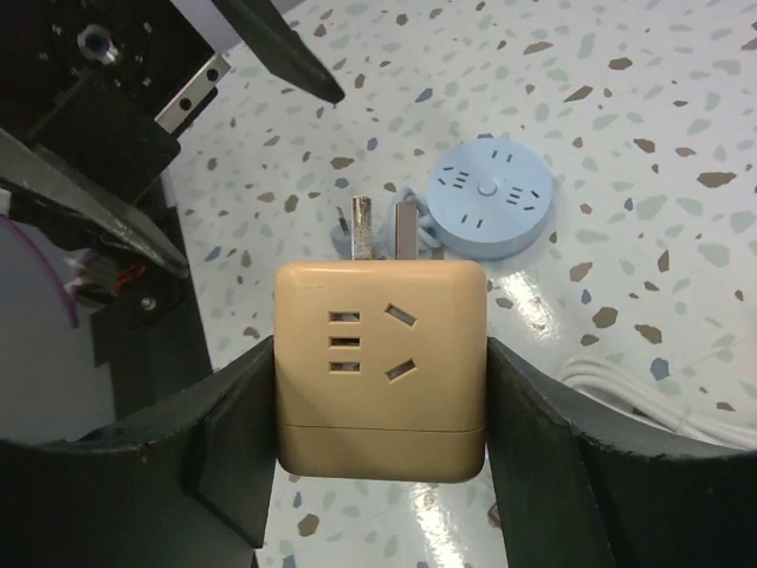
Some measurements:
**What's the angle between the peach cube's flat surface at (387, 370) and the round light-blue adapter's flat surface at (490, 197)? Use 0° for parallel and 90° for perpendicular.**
23°

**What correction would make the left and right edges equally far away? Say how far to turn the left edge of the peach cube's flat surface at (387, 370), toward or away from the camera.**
turn it 6° toward the camera

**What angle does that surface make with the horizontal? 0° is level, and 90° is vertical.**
25°

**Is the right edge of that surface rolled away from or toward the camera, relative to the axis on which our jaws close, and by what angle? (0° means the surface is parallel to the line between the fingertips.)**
5° toward

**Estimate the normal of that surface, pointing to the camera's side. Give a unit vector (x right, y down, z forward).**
x=-0.12, y=-0.01, z=-0.99

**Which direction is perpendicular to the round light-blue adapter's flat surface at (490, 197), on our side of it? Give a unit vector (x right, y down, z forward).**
x=-0.18, y=-0.39, z=-0.90

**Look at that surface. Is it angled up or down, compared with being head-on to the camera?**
up

